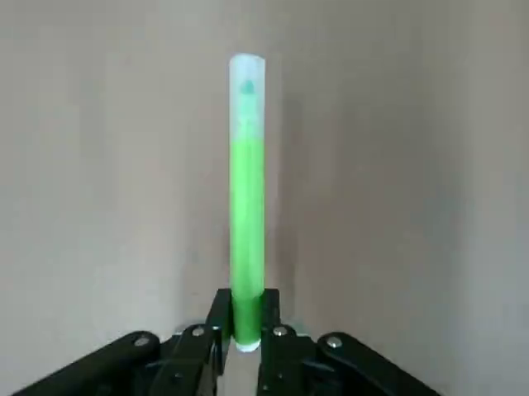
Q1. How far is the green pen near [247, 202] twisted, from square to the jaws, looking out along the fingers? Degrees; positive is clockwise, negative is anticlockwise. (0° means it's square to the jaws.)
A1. 1

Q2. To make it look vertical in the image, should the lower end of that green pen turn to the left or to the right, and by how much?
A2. 0°.

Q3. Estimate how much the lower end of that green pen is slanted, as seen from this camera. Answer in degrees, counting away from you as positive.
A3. 3

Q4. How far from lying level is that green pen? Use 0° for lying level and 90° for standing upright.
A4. 3°.

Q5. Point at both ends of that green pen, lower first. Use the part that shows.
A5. [247, 351] and [248, 54]

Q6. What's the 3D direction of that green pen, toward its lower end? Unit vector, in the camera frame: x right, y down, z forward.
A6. x=0.00, y=1.00, z=0.03

